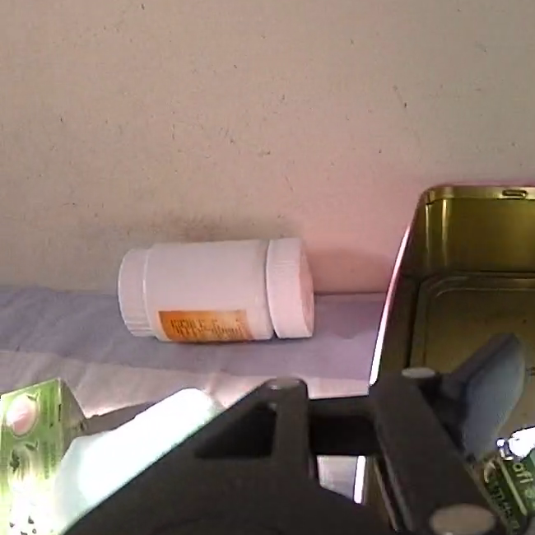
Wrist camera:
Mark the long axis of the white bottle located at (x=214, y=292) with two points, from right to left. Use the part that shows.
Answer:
(x=312, y=291) and (x=118, y=292)
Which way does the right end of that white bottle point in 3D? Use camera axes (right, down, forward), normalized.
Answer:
[0.98, -0.03, -0.19]
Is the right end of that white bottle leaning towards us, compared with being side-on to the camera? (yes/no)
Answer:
Yes.
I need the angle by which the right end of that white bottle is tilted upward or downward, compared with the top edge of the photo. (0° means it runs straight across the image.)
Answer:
0 deg.
